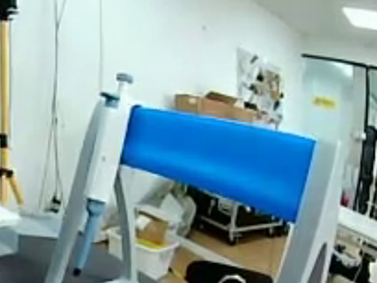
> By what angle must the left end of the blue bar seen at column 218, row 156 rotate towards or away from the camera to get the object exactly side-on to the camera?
turn it towards the camera by 34°
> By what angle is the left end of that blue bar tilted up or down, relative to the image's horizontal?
up by 15°
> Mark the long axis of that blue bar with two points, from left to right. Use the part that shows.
column 125, row 135 and column 307, row 183
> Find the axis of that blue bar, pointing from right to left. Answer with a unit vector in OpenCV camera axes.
(-0.79, -0.13, 0.60)
